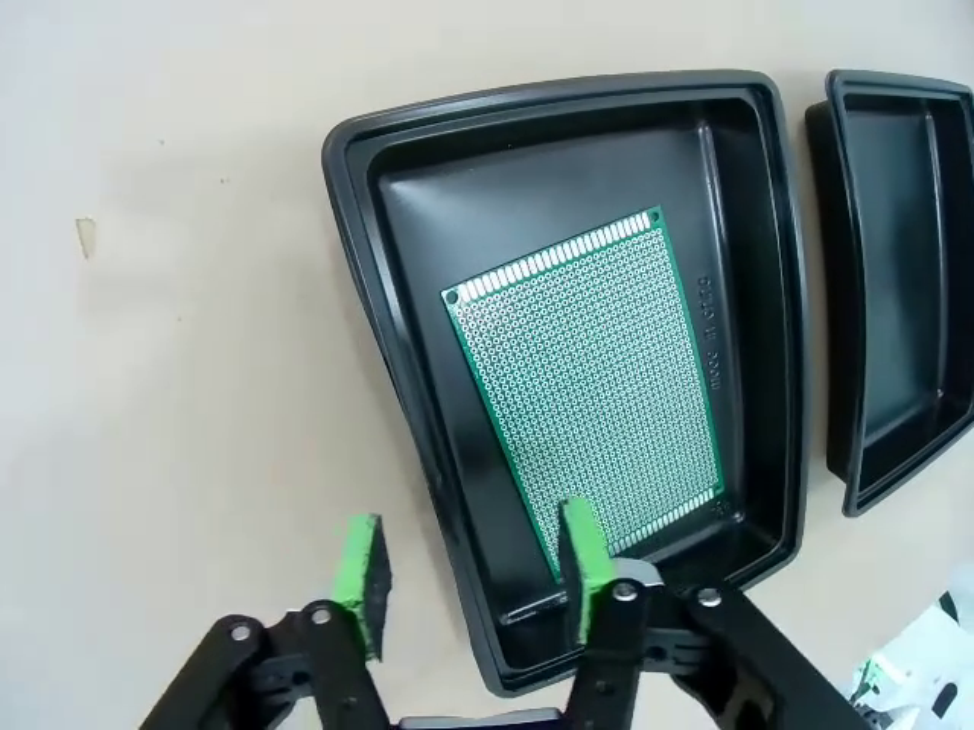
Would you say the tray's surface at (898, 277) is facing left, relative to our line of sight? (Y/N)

N

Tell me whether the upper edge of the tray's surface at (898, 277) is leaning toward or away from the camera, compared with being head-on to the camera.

Toward the camera

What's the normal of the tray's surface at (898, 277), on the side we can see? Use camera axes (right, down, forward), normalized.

(0.23, 0.24, -0.94)

